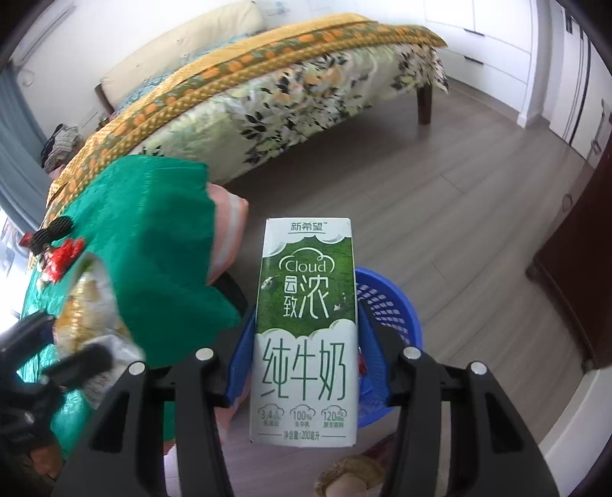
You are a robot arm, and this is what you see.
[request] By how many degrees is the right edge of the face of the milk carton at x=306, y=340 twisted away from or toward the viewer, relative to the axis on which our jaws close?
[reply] toward by 2°
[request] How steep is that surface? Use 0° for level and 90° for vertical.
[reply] 11°
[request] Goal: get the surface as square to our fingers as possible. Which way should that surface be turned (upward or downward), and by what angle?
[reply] turn it down by 44°
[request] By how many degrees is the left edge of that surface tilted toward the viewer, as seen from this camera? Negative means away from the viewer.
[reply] -2
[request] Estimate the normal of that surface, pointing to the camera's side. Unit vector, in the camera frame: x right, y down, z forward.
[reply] x=-0.03, y=-0.50, z=-0.86
